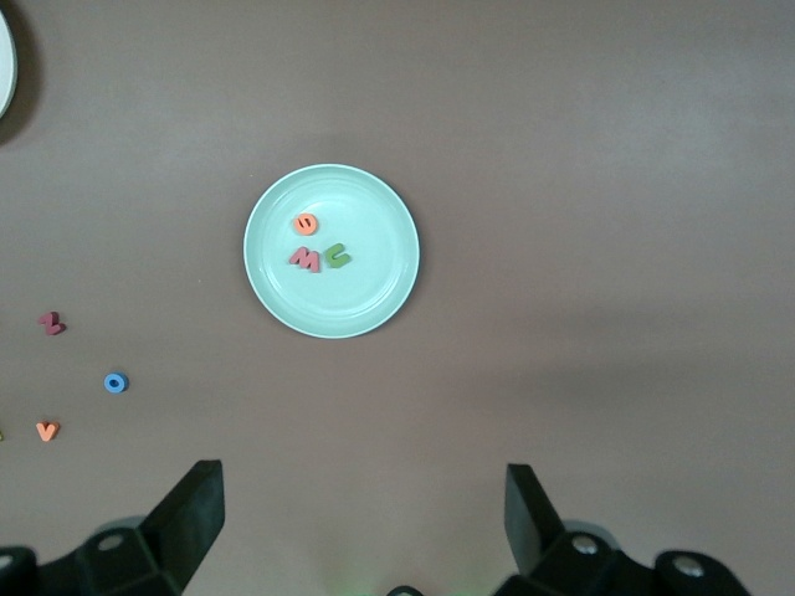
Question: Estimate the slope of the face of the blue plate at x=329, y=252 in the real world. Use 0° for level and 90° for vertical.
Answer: 1°

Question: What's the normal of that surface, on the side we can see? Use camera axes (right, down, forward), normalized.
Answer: [0.02, 0.20, -0.98]

